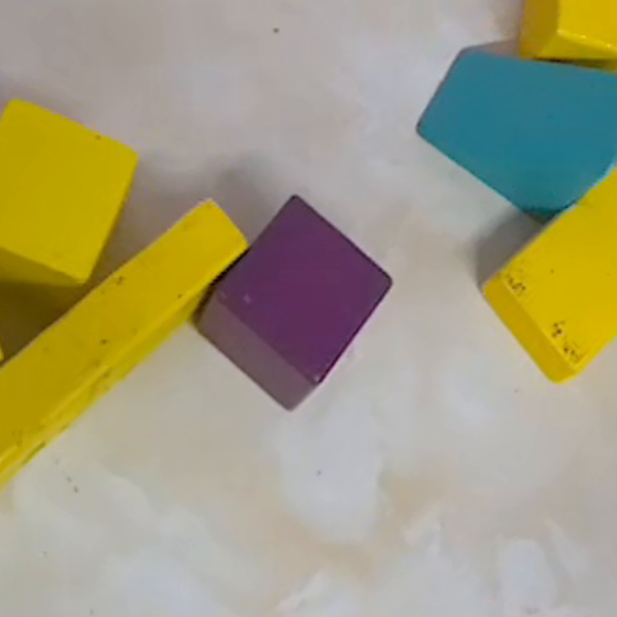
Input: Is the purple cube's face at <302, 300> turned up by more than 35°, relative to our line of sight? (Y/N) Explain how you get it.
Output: Normal (right, down, forward): [0.22, -0.26, -0.94]
Result: N
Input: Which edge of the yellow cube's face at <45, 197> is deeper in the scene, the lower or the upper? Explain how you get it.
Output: Normal (right, down, forward): [0.23, -0.25, -0.94]
Result: the upper edge
